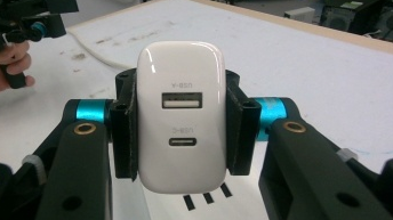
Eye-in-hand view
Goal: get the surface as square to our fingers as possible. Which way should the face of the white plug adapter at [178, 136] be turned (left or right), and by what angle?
Turn it right by 3°.
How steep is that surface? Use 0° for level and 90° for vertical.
54°.
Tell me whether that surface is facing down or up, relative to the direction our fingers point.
Up.
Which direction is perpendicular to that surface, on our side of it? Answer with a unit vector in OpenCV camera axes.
x=0.13, y=0.04, z=-0.99
